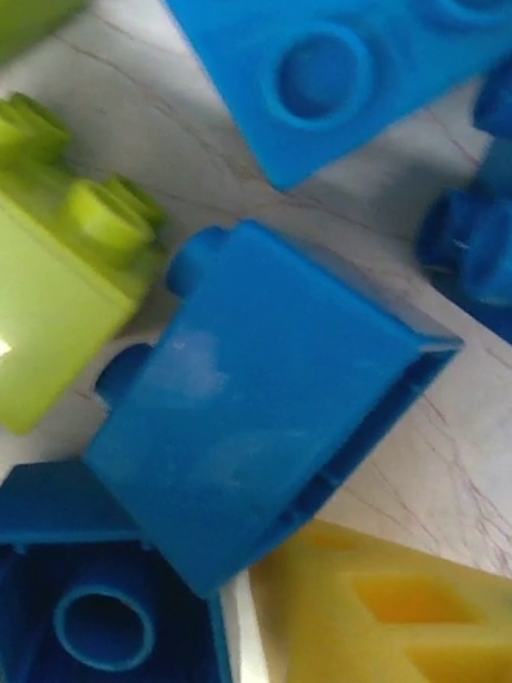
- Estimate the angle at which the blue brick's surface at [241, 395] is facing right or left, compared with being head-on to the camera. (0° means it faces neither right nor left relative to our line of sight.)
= Left by 16°.
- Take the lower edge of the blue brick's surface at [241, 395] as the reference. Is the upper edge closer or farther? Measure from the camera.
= Closer.
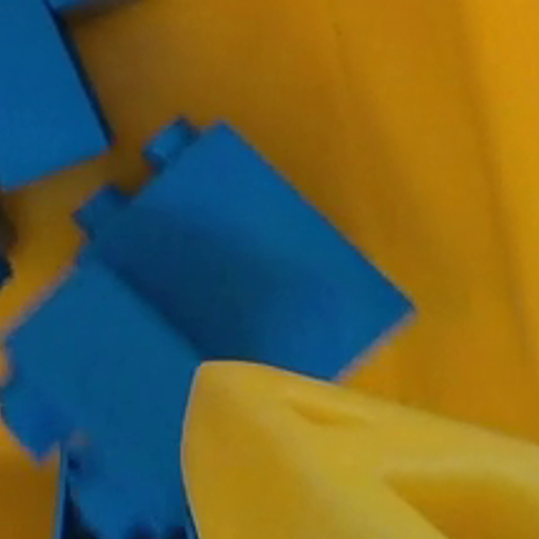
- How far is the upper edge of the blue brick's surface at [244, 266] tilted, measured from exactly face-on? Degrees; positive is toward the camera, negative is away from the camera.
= 6
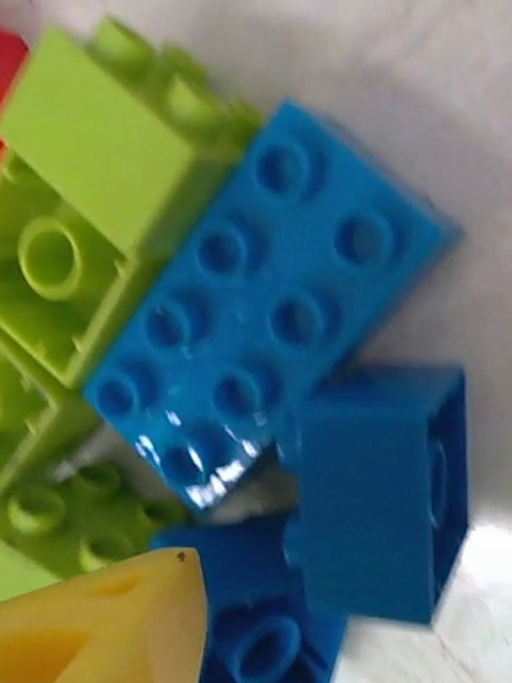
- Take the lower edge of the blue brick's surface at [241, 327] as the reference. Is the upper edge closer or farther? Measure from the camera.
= Closer.
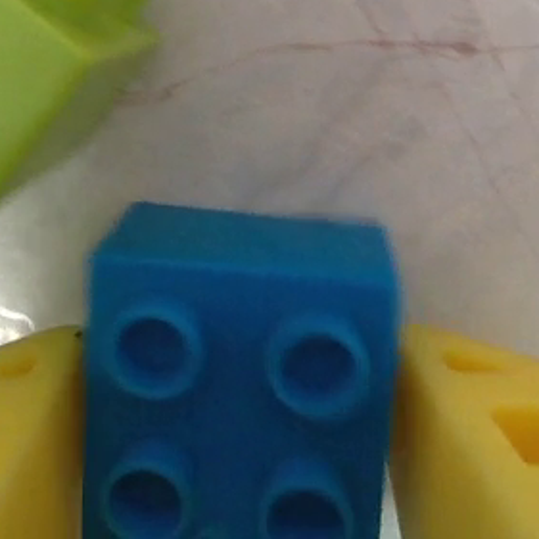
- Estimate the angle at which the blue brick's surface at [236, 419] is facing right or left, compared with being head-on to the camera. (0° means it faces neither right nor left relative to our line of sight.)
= Left by 3°.
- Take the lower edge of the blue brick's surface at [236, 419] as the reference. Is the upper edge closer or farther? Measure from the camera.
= Closer.
